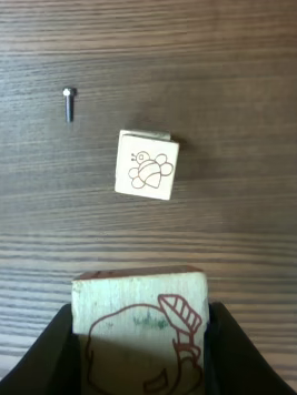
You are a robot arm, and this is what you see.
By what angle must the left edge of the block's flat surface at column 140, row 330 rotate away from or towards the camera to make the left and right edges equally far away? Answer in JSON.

{"turn": "away", "degrees": 1}

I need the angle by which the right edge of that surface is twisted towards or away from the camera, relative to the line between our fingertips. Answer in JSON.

{"direction": "away", "degrees": 3}

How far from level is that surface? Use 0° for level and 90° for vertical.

16 degrees

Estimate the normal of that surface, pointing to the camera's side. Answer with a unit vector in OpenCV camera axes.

(0.04, -0.06, -1.00)

